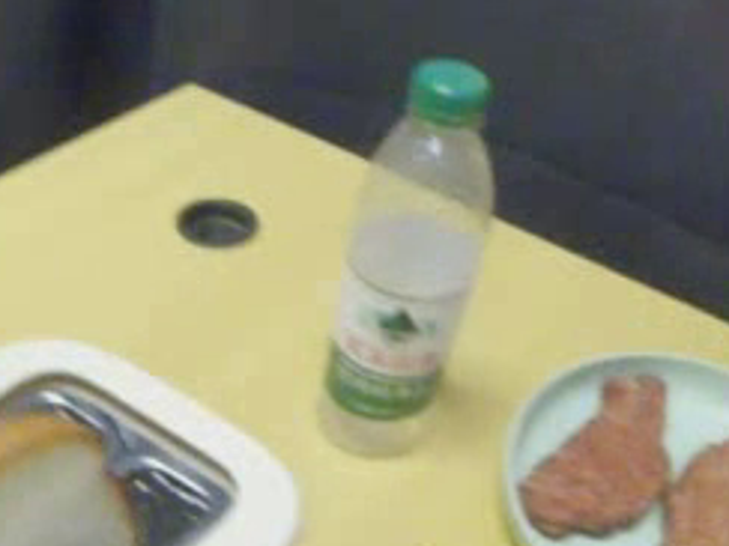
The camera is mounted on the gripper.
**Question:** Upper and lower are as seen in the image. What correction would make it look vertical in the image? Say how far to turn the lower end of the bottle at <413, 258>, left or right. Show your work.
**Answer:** Ends: lower <368, 456>; upper <451, 60>
Result: turn it right by 12°

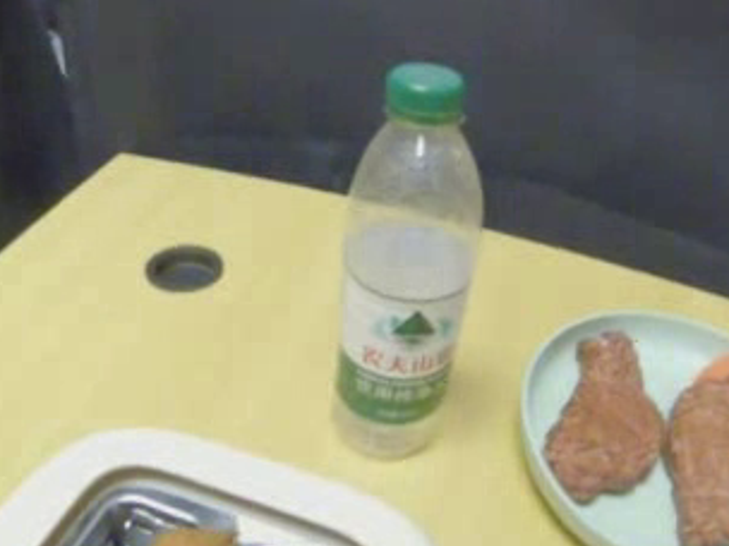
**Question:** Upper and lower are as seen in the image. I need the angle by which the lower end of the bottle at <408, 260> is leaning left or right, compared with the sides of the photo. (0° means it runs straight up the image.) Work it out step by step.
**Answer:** Ends: lower <377, 456>; upper <426, 63>
Result: left by 7°

